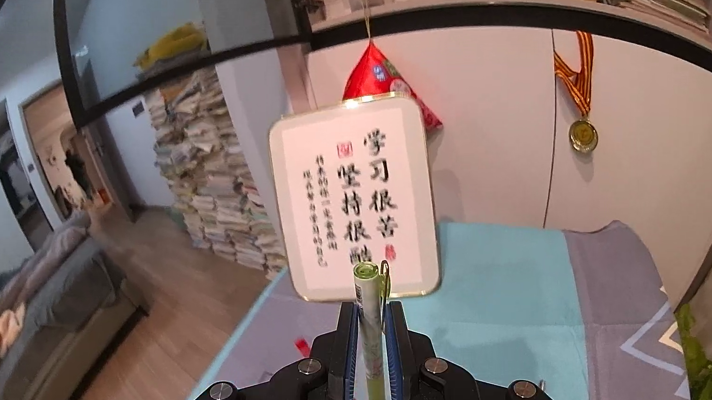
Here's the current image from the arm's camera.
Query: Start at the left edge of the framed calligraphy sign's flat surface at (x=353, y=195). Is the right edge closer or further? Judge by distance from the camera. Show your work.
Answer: Normal (right, down, forward): x=-0.21, y=0.09, z=-0.97
Result: closer
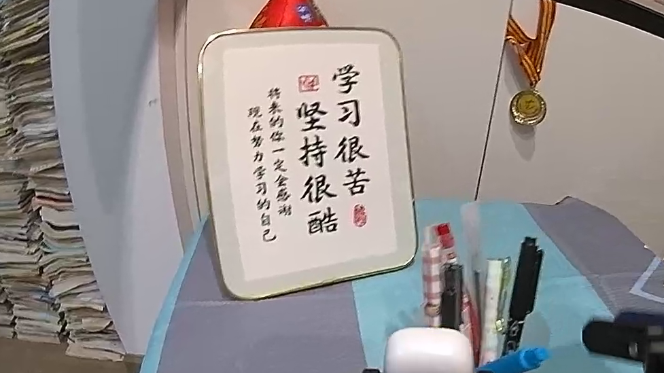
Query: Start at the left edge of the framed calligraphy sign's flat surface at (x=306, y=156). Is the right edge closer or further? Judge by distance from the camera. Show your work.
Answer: Normal (right, down, forward): x=0.27, y=-0.04, z=-0.96
Result: further
